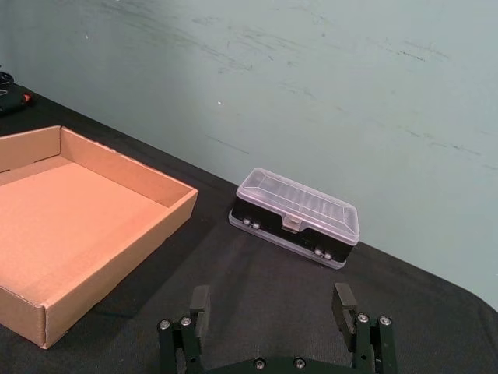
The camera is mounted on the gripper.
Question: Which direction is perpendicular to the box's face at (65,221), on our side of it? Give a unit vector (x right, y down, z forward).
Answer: (0.31, -0.85, -0.44)

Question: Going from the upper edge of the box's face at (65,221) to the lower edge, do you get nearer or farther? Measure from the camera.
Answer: nearer

